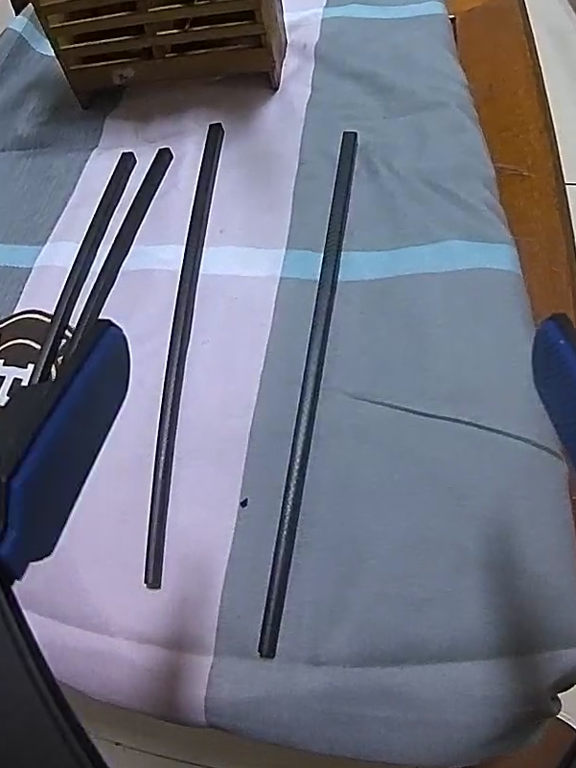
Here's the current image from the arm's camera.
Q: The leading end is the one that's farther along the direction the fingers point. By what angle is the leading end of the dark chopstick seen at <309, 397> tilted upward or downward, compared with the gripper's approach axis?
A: 28° up
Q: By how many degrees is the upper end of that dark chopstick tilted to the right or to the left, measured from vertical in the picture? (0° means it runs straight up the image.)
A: 9° right
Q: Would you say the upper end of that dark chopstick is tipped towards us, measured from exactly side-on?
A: no
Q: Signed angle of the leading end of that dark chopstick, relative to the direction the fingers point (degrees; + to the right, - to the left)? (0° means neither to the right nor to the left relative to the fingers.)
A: 8
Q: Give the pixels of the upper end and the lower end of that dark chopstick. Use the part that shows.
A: <351, 130> and <265, 658>
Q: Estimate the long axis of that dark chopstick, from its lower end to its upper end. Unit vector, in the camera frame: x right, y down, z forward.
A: x=0.17, y=-0.88, z=0.44
